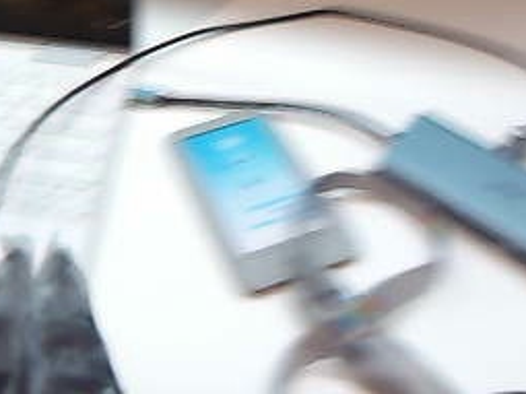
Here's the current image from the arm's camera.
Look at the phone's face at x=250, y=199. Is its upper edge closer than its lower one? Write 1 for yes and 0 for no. 0
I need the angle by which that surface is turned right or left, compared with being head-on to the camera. Right by 3 degrees
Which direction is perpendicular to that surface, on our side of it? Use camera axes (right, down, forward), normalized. (0.05, -0.65, -0.76)
